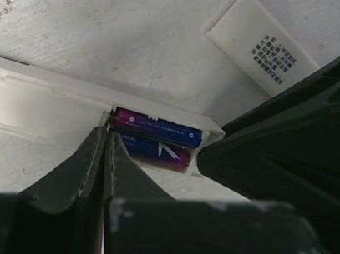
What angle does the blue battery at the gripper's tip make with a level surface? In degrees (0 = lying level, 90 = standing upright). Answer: 0°
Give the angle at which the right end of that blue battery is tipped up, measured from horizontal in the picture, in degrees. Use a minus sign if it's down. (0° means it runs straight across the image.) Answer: -15
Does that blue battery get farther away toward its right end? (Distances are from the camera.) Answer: yes
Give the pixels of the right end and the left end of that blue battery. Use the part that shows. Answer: [201, 141] and [110, 116]
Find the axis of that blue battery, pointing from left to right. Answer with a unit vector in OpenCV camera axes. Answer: x=0.89, y=0.24, z=0.40
